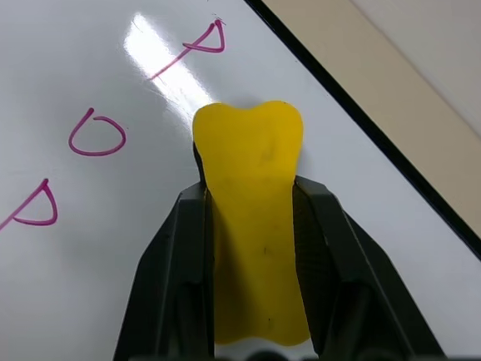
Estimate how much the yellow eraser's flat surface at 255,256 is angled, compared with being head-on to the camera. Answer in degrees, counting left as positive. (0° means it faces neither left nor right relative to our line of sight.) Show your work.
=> Normal (right, down, forward): x=0.06, y=0.00, z=-1.00
Result: -6
